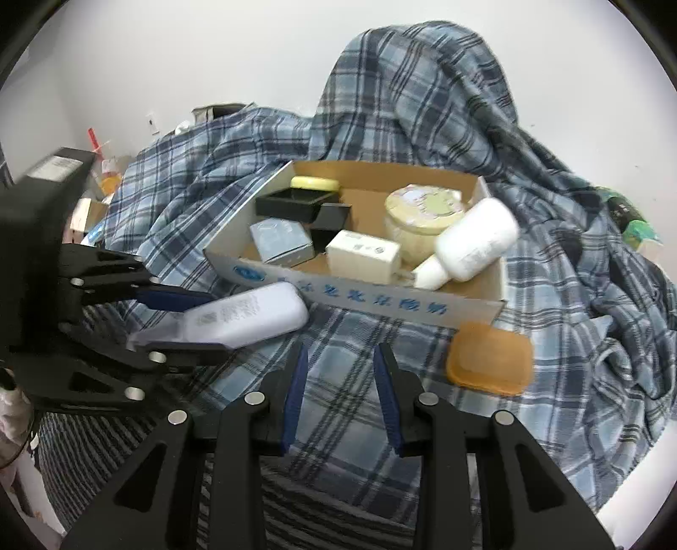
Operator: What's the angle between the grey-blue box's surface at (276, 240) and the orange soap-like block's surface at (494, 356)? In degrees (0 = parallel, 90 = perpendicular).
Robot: 4 degrees
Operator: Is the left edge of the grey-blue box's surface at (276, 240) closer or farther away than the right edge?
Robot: farther away
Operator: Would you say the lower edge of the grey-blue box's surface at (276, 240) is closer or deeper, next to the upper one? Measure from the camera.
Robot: closer
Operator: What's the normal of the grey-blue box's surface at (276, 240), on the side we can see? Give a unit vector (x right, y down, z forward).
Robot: [-0.10, -0.65, -0.75]
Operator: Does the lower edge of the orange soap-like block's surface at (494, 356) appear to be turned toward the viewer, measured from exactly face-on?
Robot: yes
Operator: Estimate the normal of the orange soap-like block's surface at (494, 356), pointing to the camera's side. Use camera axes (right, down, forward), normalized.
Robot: [-0.16, -0.68, -0.71]
